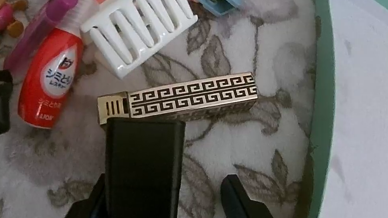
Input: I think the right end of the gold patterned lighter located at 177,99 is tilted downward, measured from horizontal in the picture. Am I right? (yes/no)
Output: no
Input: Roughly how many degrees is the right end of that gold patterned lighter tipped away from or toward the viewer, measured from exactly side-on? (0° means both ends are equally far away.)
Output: away by 6 degrees
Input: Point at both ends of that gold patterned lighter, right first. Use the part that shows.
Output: 257,87 and 97,112
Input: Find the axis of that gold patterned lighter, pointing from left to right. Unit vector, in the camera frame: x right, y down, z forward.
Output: (0.98, -0.15, 0.15)
